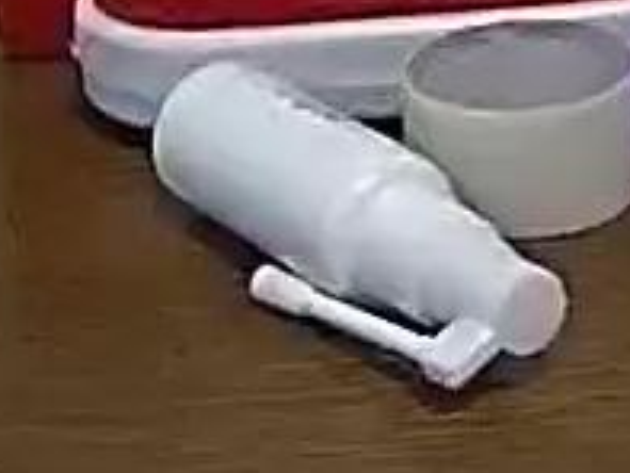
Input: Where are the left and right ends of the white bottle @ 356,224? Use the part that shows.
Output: 170,91 and 542,355
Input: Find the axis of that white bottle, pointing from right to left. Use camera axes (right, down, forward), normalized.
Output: (-0.62, -0.46, 0.63)
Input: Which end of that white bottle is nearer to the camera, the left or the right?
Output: right
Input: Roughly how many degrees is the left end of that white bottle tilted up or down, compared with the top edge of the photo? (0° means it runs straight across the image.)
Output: up by 35°
